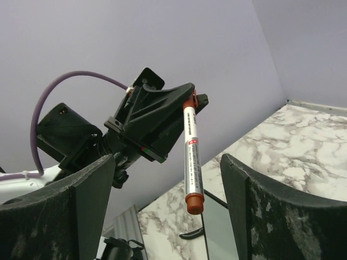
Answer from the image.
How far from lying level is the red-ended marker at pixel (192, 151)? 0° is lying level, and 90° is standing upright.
9°
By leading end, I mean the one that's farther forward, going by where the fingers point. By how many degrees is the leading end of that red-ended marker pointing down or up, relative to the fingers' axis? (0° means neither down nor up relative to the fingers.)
11° down
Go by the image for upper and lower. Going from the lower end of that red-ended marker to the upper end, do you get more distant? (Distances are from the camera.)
yes
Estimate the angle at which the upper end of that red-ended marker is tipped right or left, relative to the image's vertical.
4° left
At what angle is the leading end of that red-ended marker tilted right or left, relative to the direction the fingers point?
1° right
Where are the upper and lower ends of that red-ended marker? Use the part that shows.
(188, 90) and (196, 214)
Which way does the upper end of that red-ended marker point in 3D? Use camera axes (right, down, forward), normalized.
(0.02, -0.62, 0.78)
